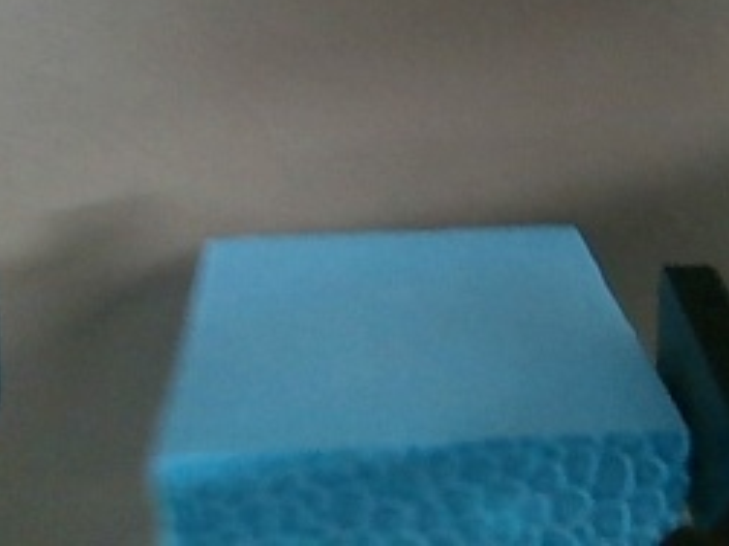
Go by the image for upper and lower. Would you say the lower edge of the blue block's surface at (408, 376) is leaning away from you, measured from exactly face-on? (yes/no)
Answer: No.
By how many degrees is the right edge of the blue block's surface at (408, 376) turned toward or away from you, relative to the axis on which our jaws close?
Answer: 0°.
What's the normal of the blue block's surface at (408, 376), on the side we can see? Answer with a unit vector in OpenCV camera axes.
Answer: (-0.02, -0.90, -0.44)
